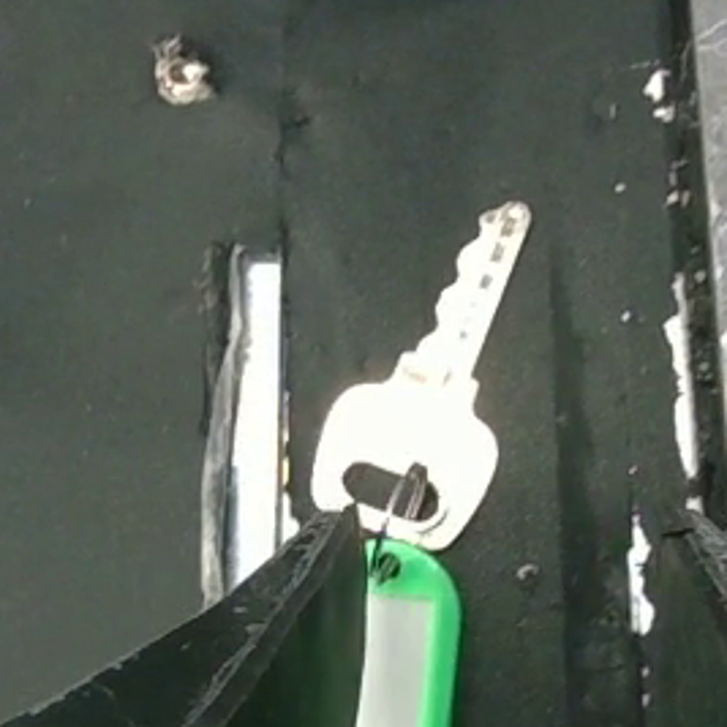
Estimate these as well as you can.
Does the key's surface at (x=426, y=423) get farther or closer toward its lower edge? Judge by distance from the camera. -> Closer.
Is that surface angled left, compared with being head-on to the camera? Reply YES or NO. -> YES
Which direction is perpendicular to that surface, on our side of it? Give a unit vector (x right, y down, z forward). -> (-0.19, -0.28, -0.94)
